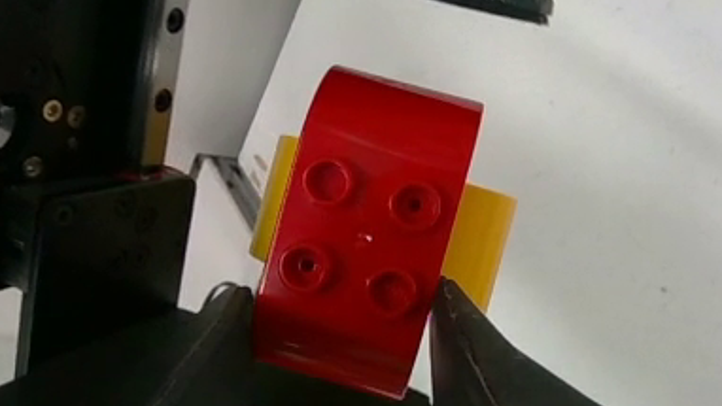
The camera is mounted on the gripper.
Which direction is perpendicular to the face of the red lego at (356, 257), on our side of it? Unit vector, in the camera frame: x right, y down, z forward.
(-0.07, 0.05, -1.00)
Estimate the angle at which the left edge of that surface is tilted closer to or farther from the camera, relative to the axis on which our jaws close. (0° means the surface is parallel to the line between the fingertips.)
Farther from the camera by 3°.
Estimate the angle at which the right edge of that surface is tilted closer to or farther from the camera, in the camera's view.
Closer to the camera by 4°.
